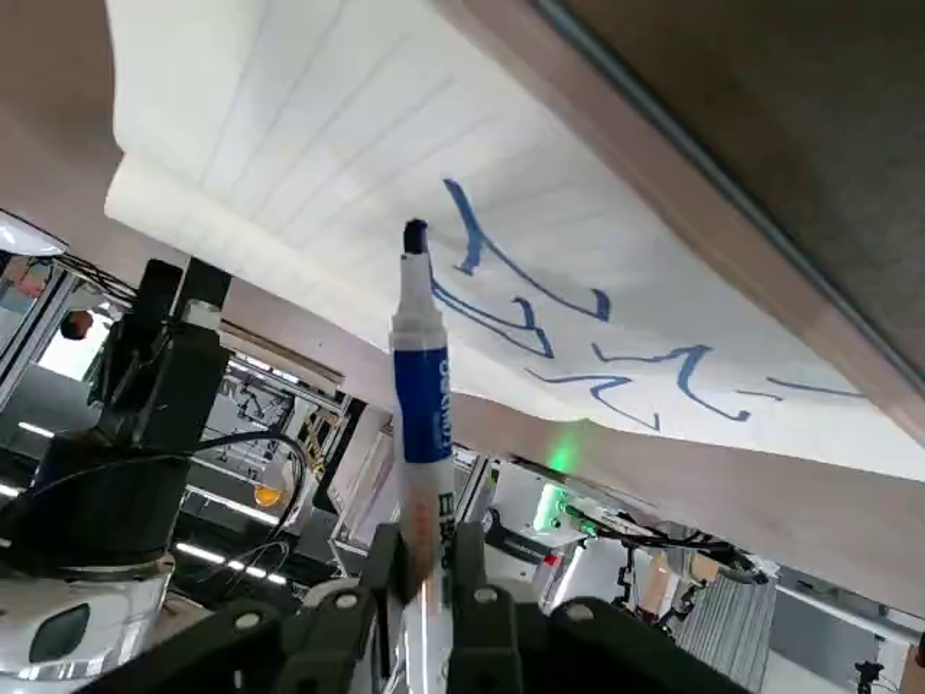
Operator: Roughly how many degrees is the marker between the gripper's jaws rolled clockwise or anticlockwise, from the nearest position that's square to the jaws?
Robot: 2° anticlockwise.
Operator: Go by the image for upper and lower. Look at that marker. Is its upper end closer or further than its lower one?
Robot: Closer.
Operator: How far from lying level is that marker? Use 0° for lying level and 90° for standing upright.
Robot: 58°.
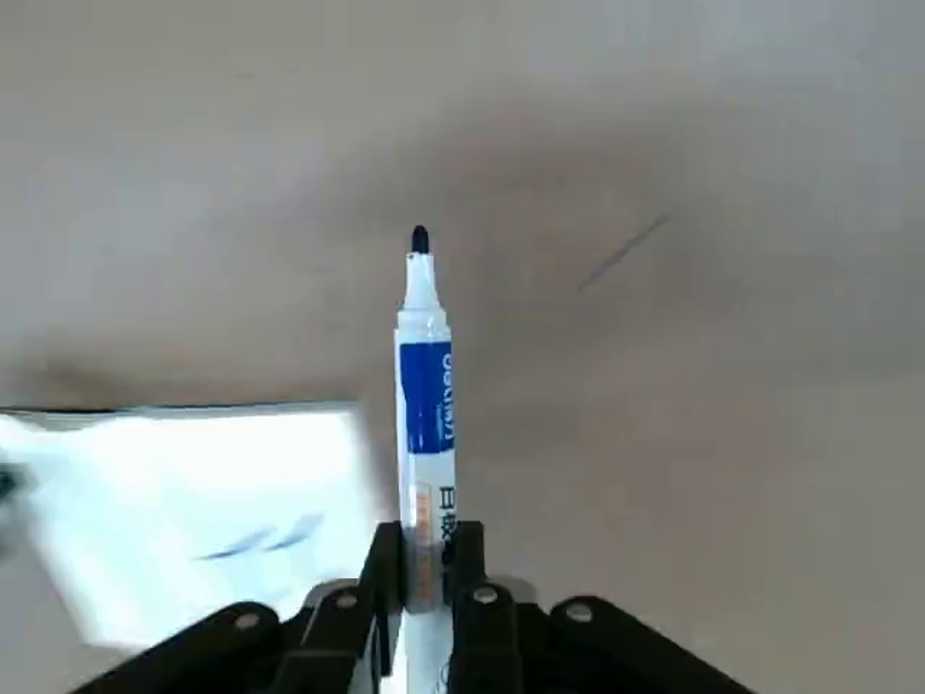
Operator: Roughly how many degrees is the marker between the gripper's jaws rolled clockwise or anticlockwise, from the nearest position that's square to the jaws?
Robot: 1° anticlockwise.
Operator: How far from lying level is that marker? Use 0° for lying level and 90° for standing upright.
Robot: 22°.
